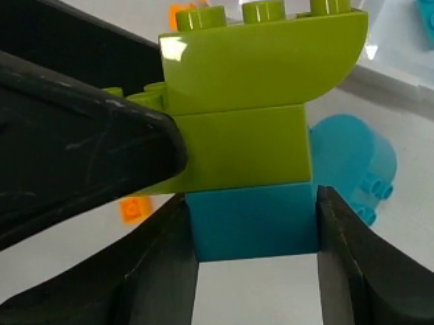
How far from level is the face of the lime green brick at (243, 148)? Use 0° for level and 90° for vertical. 30°
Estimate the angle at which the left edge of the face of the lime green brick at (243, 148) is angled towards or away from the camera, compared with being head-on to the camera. away by 5°
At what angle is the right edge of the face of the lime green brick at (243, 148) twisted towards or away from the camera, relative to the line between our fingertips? towards by 1°
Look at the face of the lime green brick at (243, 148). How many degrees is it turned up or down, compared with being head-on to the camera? down by 19°
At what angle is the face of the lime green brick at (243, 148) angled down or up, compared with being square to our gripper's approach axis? up by 33°
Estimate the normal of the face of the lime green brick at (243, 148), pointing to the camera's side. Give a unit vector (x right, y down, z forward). [-0.13, 0.34, -0.93]
